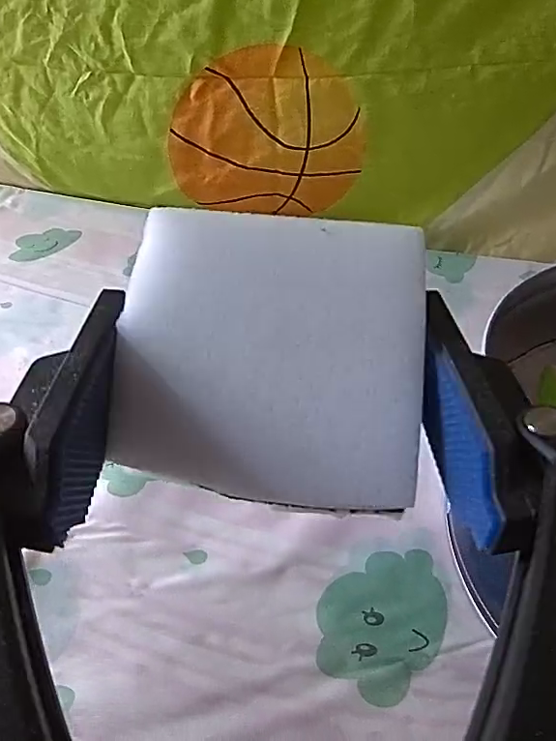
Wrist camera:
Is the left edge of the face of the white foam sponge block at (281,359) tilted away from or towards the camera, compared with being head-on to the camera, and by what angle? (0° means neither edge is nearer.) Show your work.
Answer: Normal (right, down, forward): [-0.09, -0.23, -0.97]
Result: away by 5 deg
